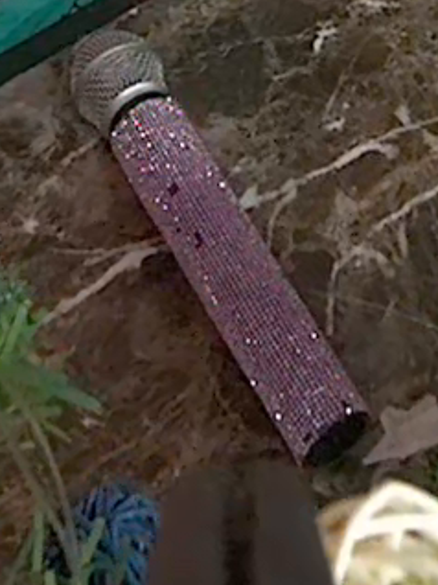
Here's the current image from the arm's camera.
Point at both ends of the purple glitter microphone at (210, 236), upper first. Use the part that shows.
(91, 34) and (339, 456)
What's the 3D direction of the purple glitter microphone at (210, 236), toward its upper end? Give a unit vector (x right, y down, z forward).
[-0.48, -0.74, 0.47]
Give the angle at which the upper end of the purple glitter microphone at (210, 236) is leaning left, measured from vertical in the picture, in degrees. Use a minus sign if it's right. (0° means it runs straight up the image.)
30
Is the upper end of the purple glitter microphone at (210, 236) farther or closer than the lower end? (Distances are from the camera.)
Farther
